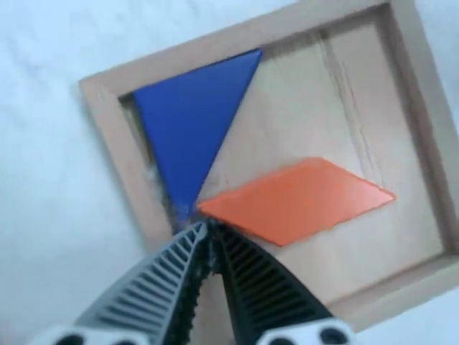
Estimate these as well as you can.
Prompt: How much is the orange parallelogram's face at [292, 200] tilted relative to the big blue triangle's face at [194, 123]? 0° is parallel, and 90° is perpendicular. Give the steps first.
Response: Normal (right, down, forward): (0.08, 0.02, -1.00)
Other normal: (0.09, 0.05, -0.99)
Result: 2 deg

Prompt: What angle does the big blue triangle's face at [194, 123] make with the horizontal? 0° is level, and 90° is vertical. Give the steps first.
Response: Normal (right, down, forward): (0.09, 0.05, -0.99)
Up: (0.08, 0.05, -1.00)
Result: 0 deg

